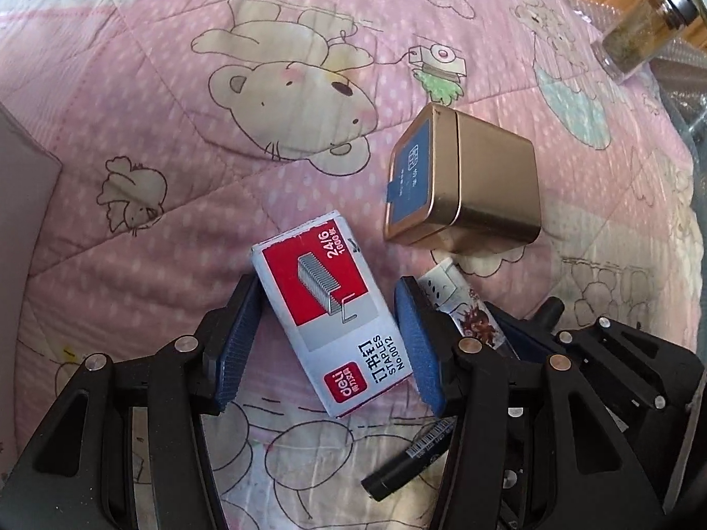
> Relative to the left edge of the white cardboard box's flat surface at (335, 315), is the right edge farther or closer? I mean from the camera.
Farther
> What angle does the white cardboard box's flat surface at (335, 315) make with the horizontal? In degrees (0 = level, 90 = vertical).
1°
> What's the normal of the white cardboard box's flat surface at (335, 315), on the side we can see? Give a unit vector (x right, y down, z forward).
x=0.26, y=-0.11, z=-0.96
